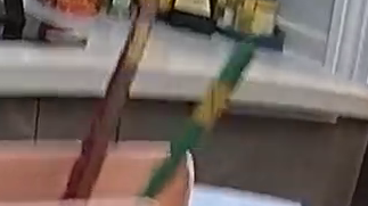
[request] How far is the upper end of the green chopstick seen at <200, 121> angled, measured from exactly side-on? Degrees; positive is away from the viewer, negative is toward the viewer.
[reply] 1
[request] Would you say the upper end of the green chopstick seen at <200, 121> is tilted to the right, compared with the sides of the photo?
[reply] Yes.
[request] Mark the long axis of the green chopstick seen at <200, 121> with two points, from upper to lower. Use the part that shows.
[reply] <252, 43> and <146, 199>
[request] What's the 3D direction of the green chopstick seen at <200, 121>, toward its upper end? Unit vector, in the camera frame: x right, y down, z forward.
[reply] (0.57, -0.82, 0.03)
